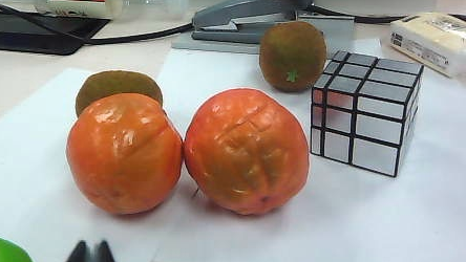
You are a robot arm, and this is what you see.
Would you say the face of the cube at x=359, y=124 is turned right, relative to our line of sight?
Nope

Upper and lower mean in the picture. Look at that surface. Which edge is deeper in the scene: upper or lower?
Lower

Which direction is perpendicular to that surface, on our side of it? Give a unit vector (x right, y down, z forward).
[-0.45, 0.52, -0.73]

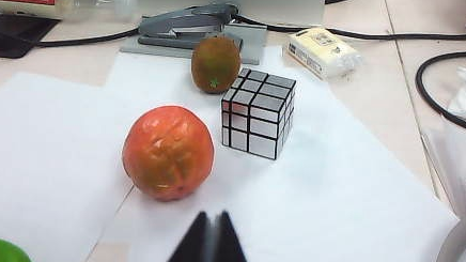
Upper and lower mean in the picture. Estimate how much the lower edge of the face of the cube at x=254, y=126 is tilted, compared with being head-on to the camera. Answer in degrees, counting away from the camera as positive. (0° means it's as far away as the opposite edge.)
38

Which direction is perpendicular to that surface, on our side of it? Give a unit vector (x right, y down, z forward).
[-0.38, 0.58, -0.72]

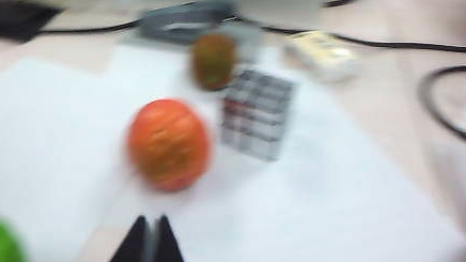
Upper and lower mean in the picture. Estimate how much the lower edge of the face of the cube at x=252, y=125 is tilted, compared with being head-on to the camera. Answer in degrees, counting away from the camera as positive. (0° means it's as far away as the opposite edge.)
37

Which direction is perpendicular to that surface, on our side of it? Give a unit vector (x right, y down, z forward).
[-0.38, 0.57, -0.73]

